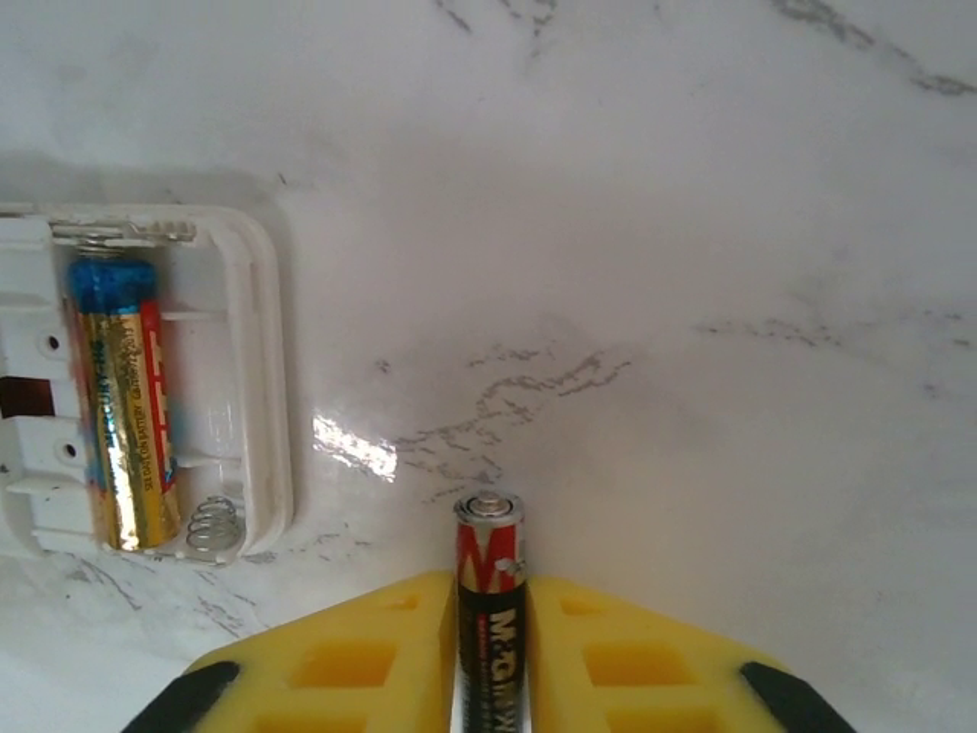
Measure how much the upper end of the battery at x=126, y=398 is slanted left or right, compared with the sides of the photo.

left by 5°

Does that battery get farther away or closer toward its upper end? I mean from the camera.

closer

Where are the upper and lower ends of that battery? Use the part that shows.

x=113, y=246 and x=140, y=549

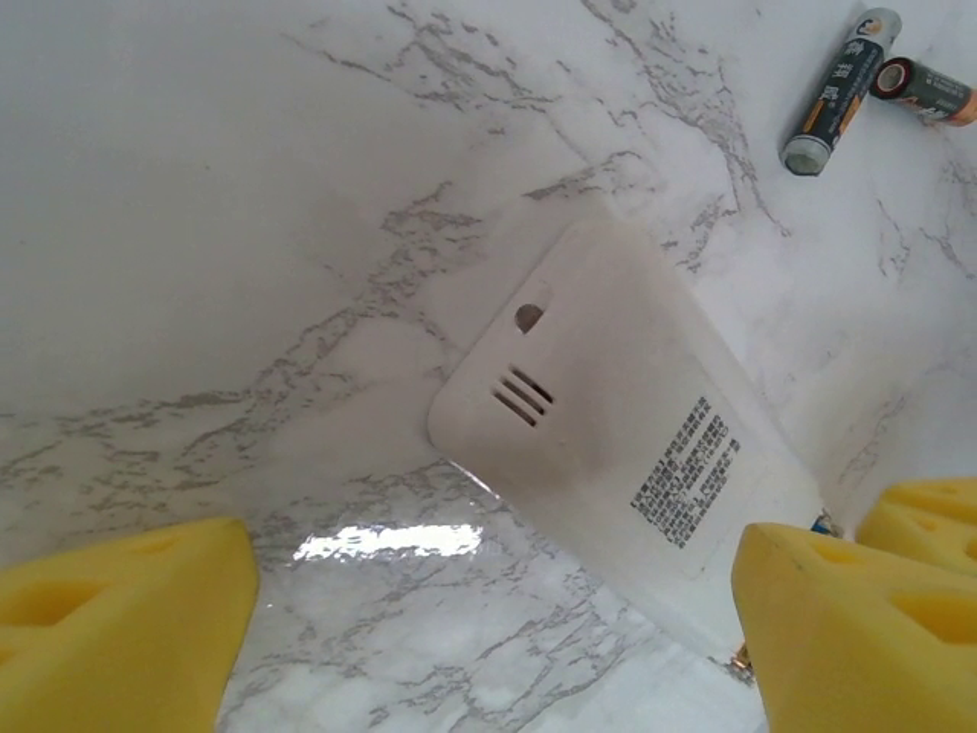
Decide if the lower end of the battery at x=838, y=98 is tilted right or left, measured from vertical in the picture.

left

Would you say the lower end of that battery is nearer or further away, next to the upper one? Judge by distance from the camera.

nearer

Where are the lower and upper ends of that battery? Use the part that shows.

x=797, y=174 and x=887, y=9

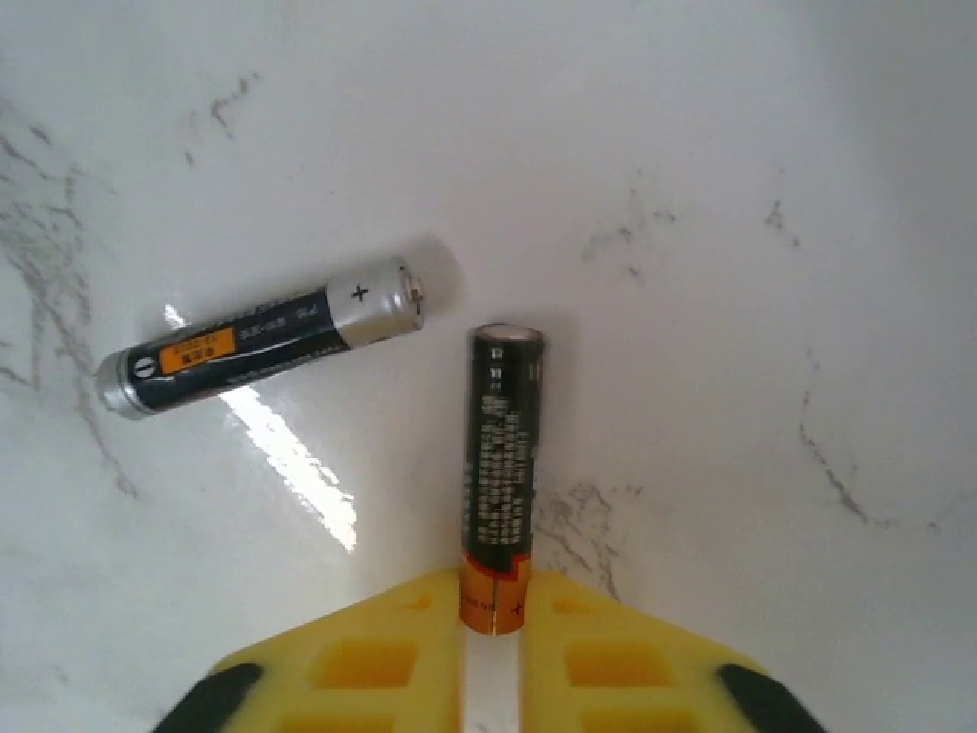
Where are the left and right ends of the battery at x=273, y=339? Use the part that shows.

x=100, y=399 and x=422, y=287

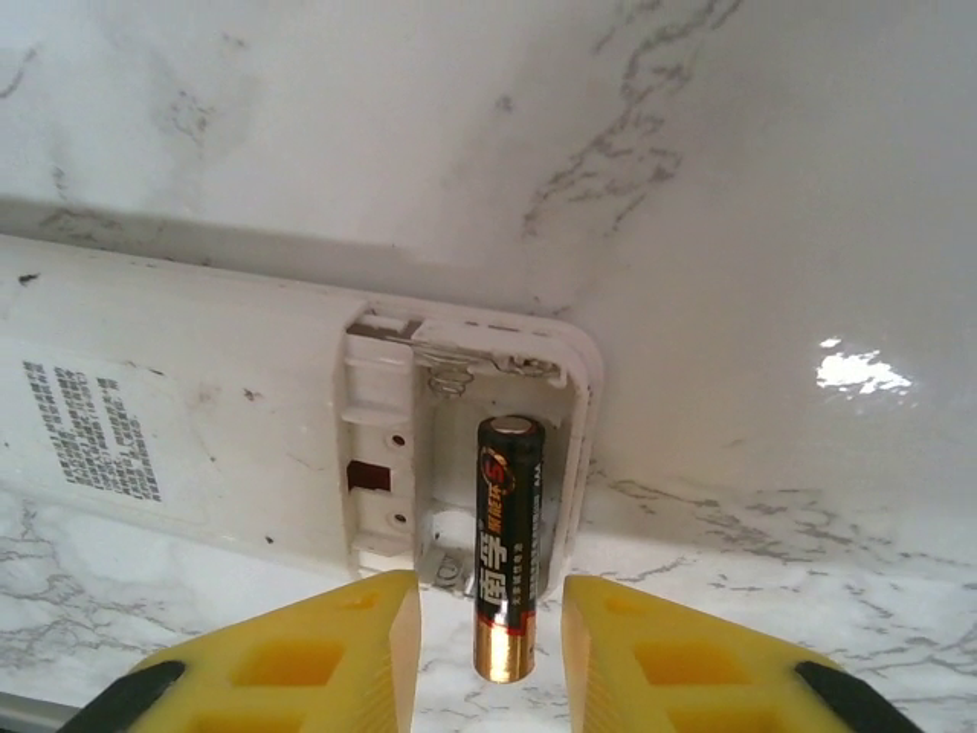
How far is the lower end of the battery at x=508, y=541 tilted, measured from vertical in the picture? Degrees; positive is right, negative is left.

-2

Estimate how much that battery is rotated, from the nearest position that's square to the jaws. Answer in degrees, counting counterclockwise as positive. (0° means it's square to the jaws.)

-2

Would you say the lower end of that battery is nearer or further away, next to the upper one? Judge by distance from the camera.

further away

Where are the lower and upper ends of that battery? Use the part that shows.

x=502, y=681 and x=513, y=416

